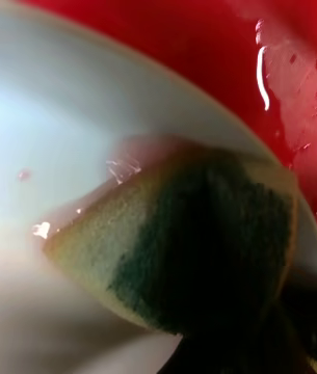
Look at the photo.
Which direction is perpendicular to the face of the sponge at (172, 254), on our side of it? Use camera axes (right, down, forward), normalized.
(-0.06, 0.06, -1.00)
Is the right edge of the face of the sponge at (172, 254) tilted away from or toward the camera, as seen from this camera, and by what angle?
toward by 1°
